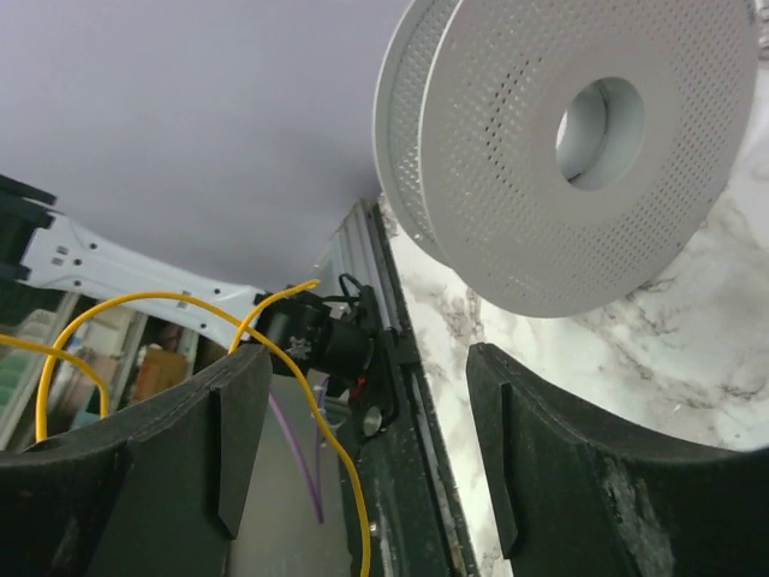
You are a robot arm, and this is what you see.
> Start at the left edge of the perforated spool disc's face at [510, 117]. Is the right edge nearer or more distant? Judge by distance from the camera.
more distant
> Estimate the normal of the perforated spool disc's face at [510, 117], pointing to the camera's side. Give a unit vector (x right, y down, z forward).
[0.32, 0.39, -0.86]
